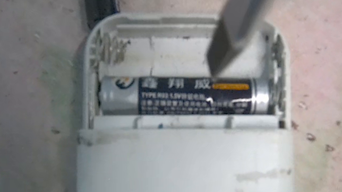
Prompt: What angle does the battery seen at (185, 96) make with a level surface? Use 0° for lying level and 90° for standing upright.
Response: 7°.

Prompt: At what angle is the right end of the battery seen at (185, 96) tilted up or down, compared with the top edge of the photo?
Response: 0°.

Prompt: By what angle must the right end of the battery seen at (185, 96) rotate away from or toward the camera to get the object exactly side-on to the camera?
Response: Turn it 2° toward the camera.

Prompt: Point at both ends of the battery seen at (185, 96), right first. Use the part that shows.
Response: (271, 97) and (99, 96)

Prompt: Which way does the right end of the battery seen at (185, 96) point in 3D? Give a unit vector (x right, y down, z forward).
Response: x=1.00, y=0.01, z=0.00

